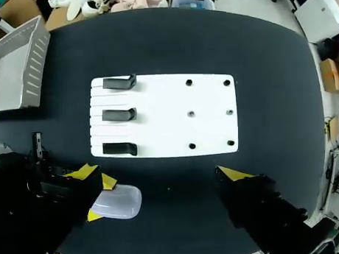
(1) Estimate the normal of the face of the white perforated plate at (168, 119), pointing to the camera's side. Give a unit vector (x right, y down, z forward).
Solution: x=0.05, y=0.00, z=-1.00
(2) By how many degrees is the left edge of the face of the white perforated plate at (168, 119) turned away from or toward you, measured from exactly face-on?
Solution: 2° toward
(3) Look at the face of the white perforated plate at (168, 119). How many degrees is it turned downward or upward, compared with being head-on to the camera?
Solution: 3° up
